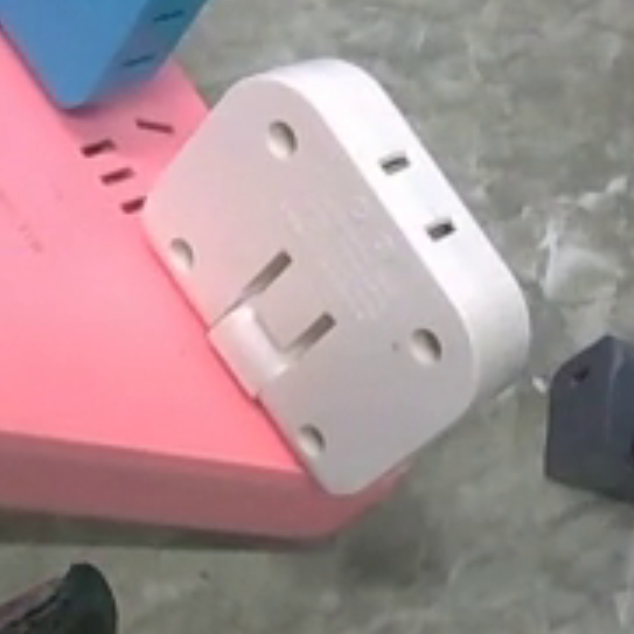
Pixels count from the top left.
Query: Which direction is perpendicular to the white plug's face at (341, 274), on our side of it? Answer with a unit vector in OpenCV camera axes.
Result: [-0.65, 0.33, -0.69]
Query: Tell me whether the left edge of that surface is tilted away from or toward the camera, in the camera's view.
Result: away
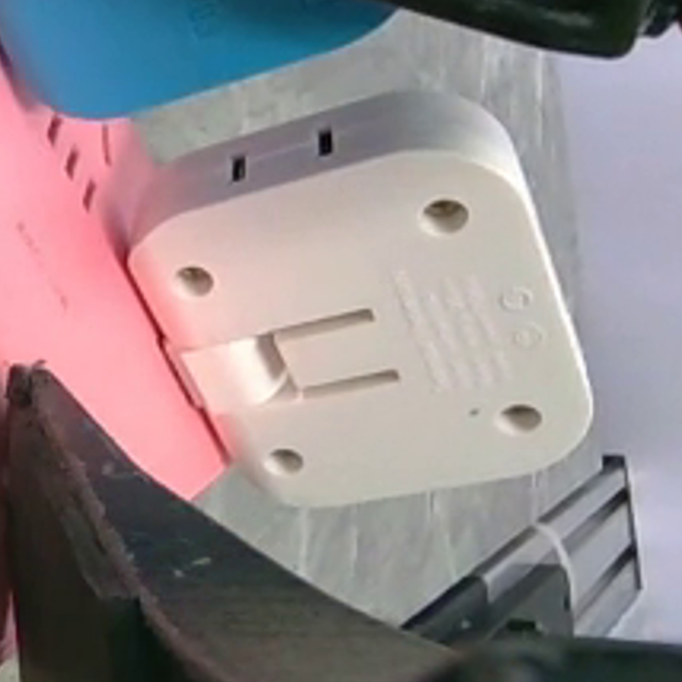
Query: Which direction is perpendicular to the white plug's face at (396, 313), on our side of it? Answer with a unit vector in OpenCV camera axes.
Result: [-0.04, 0.67, -0.74]
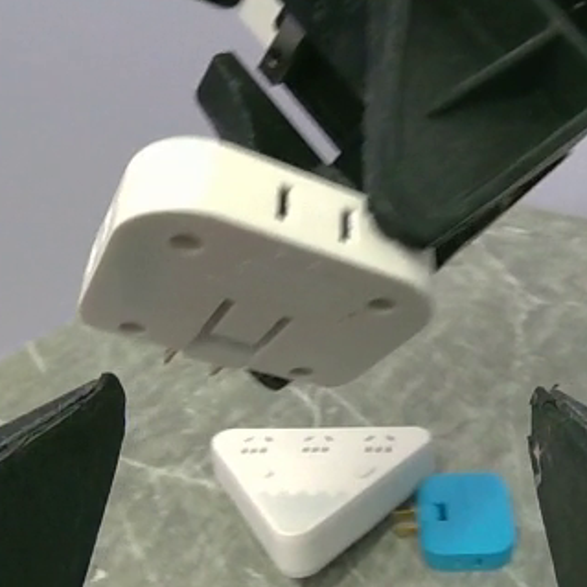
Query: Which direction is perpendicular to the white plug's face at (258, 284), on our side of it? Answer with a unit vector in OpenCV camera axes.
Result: [-0.07, 0.84, -0.53]
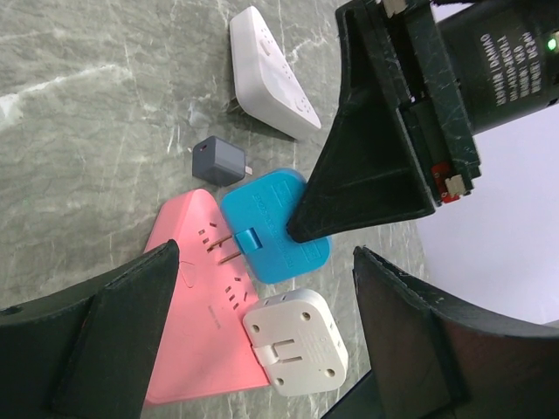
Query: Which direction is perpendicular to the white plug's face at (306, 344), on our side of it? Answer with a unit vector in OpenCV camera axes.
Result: [-0.33, 0.20, -0.92]
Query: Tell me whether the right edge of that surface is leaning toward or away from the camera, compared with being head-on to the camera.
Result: toward
